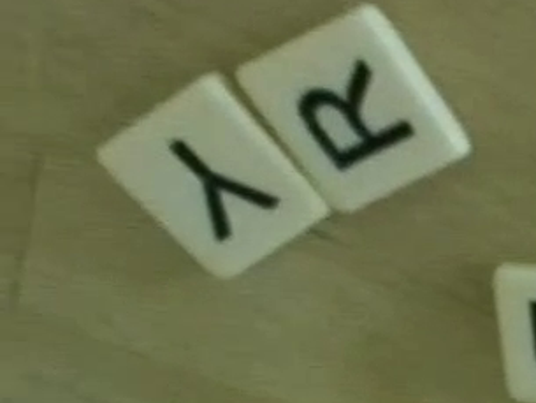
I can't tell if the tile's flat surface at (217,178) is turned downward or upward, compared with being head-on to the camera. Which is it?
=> Down
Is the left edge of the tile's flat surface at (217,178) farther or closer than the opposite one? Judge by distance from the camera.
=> Farther
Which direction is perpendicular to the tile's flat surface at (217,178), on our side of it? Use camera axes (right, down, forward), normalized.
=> x=-0.40, y=0.27, z=-0.87
